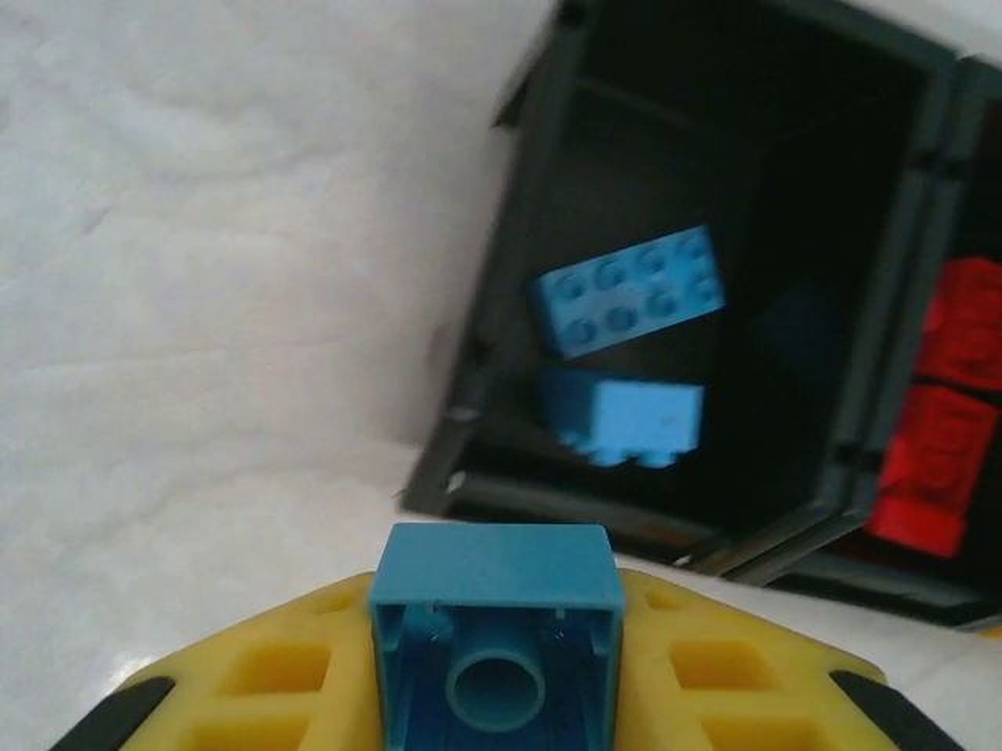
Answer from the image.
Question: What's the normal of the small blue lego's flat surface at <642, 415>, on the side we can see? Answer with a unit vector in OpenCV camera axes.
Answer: (0.22, 0.07, -0.97)

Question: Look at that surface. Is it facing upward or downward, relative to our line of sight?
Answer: downward

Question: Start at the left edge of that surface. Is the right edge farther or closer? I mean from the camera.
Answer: farther

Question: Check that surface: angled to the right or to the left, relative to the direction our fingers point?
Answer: to the right

